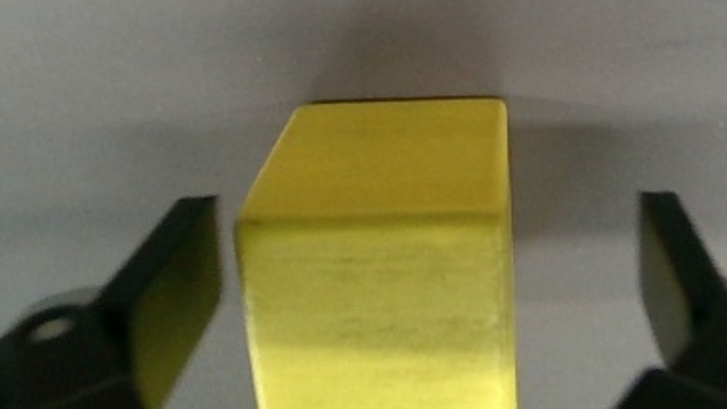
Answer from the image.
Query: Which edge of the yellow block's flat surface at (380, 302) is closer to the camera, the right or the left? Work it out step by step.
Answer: Normal (right, down, forward): x=-0.17, y=0.53, z=-0.83
Result: right
